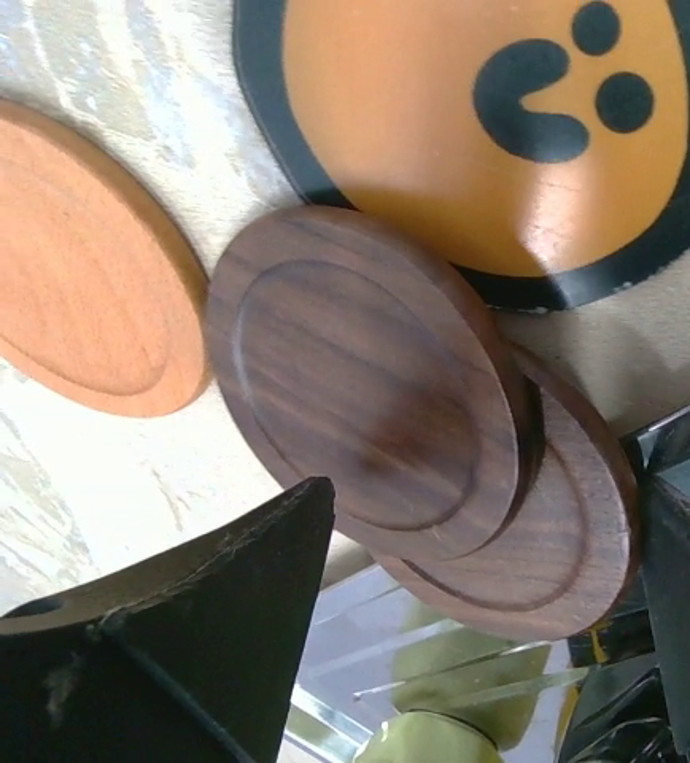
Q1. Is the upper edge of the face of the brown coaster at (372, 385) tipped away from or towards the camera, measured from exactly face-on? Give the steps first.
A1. Normal (right, down, forward): (-0.63, 0.43, -0.65)
Result: towards

